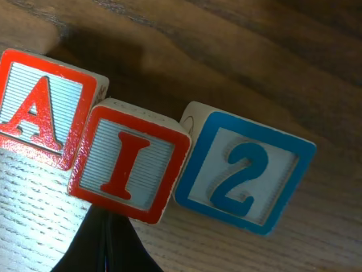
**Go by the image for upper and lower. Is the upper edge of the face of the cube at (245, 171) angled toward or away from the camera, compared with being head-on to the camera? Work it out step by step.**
Normal (right, down, forward): (0.15, 0.21, -0.97)
Result: toward the camera

